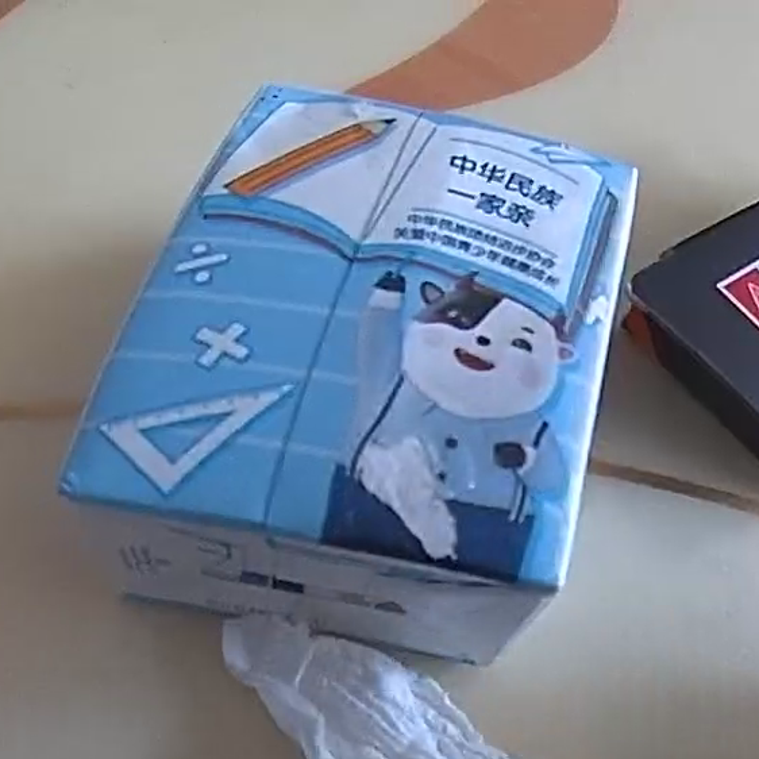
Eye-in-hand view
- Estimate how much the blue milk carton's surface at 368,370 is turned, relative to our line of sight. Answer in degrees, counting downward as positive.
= -33
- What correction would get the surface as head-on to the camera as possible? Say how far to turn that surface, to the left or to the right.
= turn it 6° to the left
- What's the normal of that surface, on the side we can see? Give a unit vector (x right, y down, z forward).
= x=0.10, y=-0.53, z=-0.84
